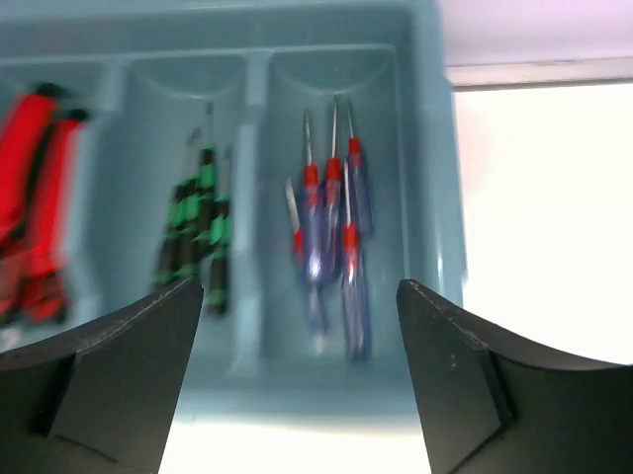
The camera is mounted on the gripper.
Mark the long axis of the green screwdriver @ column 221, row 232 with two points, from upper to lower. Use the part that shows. column 226, row 148 and column 216, row 315
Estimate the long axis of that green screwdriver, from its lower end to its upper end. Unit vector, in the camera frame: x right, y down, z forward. [-0.02, -0.94, 0.34]
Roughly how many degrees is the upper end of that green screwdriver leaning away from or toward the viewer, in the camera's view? away from the viewer by 21 degrees
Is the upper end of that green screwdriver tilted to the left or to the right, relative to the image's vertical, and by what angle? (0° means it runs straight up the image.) to the right by 4 degrees
